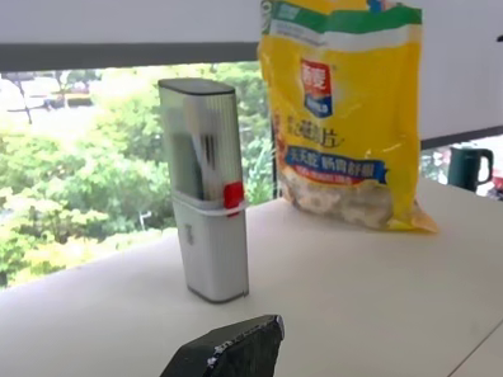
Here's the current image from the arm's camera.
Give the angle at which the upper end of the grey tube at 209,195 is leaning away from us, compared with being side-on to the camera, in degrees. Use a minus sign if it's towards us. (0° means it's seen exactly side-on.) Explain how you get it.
Ends: upper 195,79; lower 222,302
Axis, lower to upper (right, down, forward): x=-0.06, y=-0.98, z=-0.21
Result: -13
